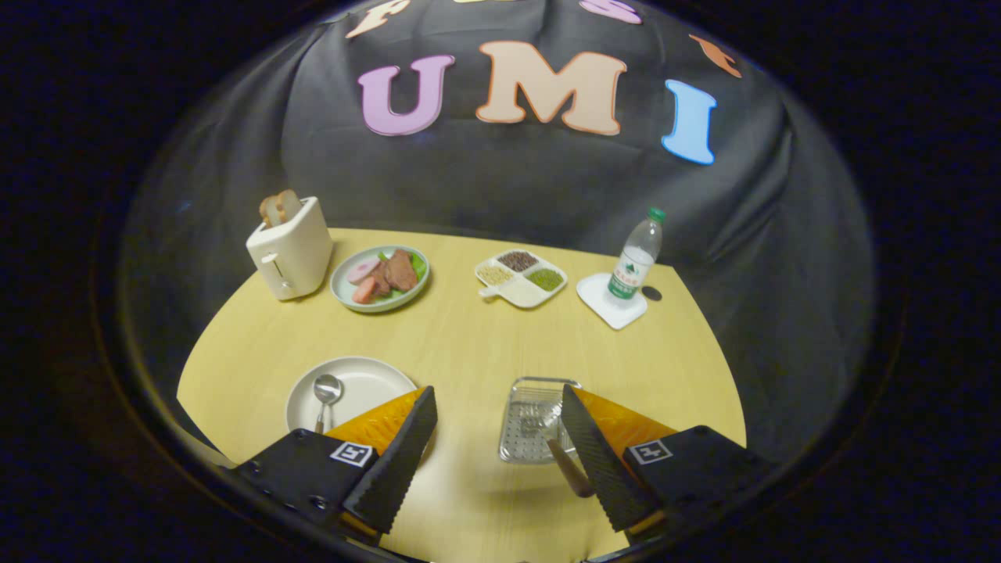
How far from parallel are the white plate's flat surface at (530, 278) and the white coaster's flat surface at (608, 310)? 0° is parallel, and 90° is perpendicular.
4°.

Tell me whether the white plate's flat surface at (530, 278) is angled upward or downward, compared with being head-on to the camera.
Upward.

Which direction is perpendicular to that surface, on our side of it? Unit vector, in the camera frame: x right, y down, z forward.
x=0.06, y=-0.77, z=-0.63

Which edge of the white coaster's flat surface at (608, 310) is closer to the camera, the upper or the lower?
The lower edge.

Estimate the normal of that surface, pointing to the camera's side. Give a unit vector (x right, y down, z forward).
x=-0.01, y=-0.78, z=-0.63

